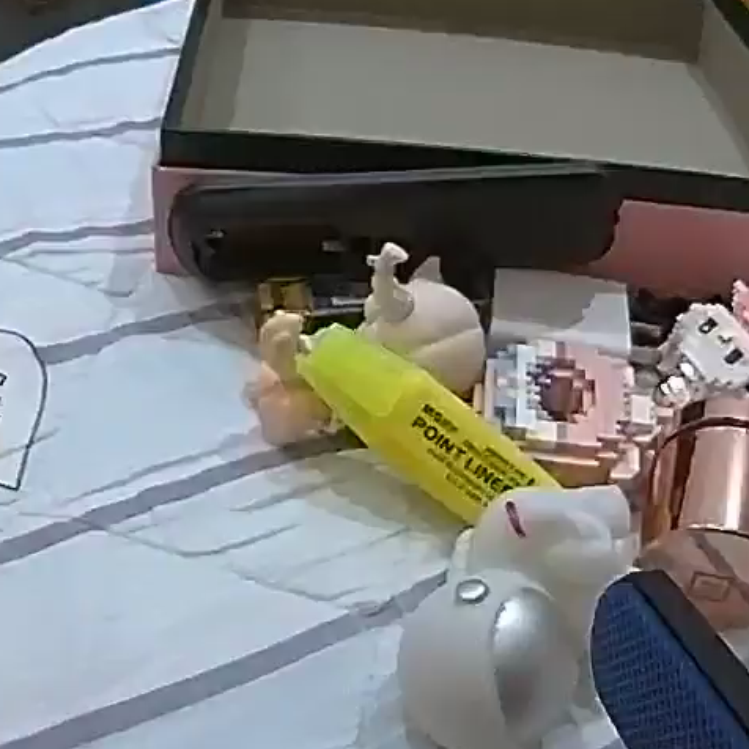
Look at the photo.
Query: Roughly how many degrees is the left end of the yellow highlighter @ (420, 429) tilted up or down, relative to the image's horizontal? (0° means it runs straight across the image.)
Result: 38 deg up
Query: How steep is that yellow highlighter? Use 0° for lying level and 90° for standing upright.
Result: 18 deg
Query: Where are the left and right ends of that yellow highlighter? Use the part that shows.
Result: (307, 341) and (532, 518)
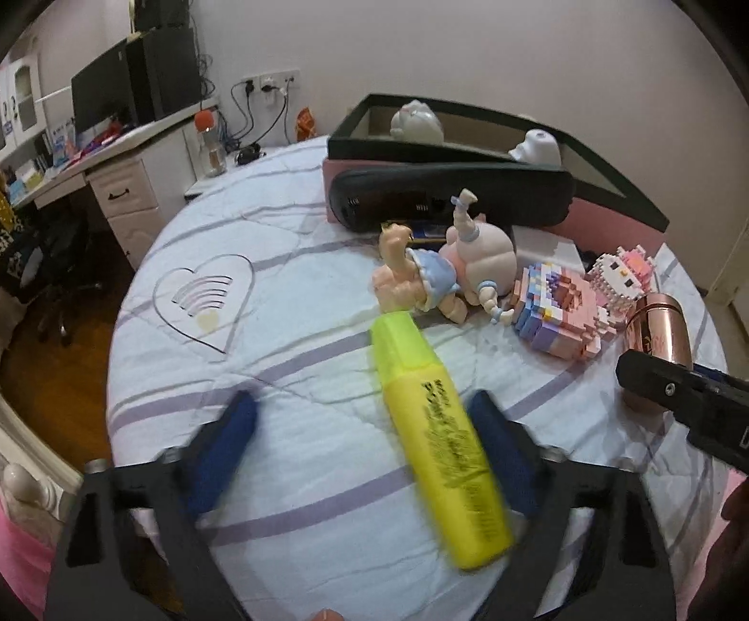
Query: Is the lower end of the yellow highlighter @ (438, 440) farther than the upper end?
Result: No
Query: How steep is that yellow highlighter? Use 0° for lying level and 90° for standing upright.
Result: 1 deg
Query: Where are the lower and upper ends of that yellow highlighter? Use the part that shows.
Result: (486, 565) and (384, 312)
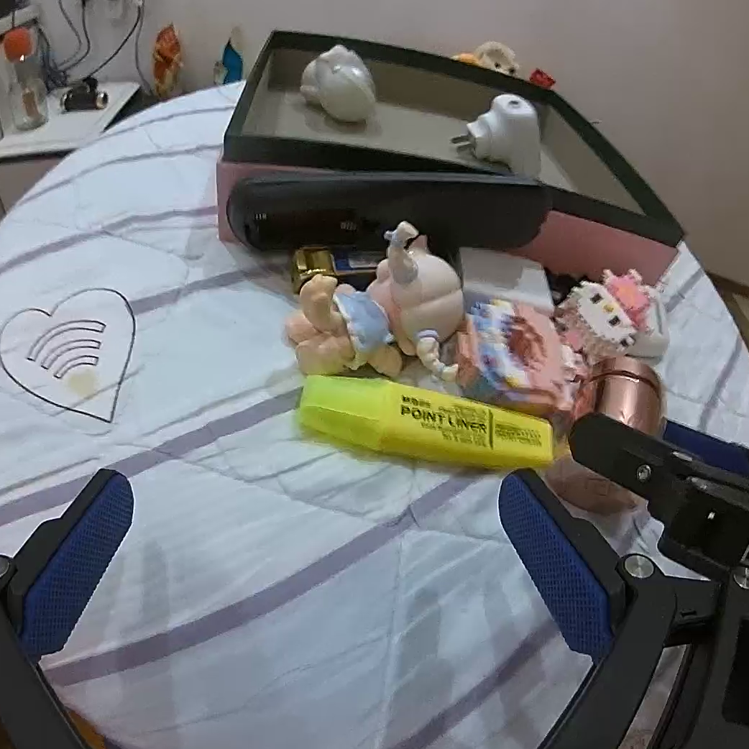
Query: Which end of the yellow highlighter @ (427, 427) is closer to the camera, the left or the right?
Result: Left
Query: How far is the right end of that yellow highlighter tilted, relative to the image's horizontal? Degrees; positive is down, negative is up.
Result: 10
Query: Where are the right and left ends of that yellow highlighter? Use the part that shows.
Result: (557, 449) and (297, 401)
